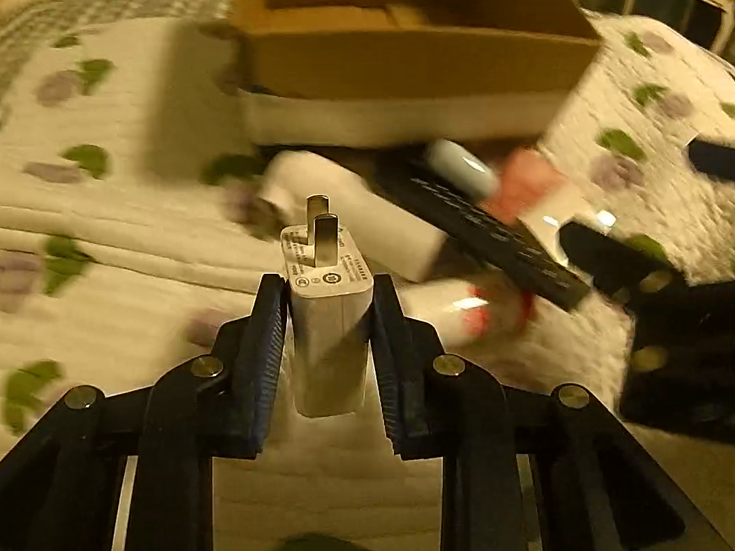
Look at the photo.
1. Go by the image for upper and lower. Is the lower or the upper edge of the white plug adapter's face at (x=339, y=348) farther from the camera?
the lower edge
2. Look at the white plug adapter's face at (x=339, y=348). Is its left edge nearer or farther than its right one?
nearer
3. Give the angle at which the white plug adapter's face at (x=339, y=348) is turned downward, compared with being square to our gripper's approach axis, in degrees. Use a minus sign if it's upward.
8
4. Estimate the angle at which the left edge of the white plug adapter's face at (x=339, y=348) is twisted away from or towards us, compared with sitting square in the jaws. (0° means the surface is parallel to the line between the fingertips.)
7° towards us
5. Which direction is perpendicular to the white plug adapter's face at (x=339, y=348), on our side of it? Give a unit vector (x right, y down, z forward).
x=0.22, y=0.58, z=-0.79
